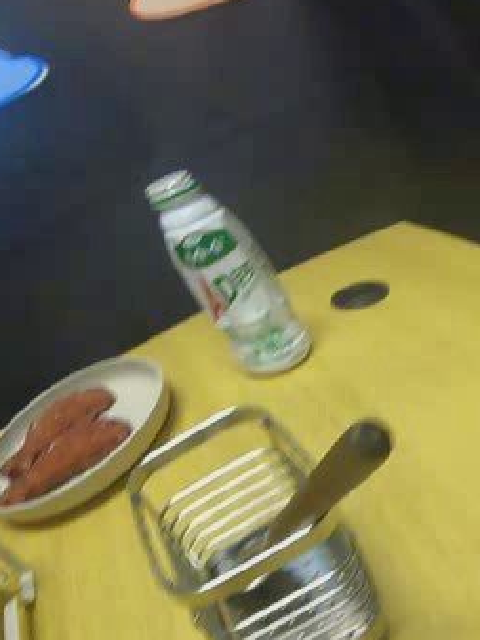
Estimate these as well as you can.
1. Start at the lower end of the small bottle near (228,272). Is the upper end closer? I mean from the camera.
Yes
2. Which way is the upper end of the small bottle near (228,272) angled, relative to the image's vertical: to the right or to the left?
Left
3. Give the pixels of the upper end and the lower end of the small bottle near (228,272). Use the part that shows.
(166,176) and (283,372)
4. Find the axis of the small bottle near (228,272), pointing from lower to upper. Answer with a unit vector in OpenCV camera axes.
x=-0.40, y=-0.86, z=-0.32
